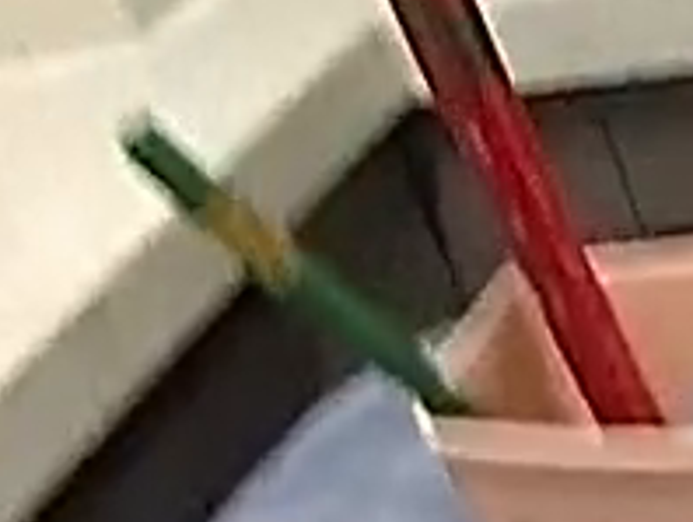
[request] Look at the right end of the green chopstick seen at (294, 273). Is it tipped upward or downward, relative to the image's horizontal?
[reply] Down.
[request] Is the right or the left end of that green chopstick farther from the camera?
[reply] Right.
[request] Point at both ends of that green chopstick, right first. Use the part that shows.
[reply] (464, 411) and (126, 132)
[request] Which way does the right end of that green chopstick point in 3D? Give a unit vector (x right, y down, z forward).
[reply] [0.73, 0.59, 0.33]
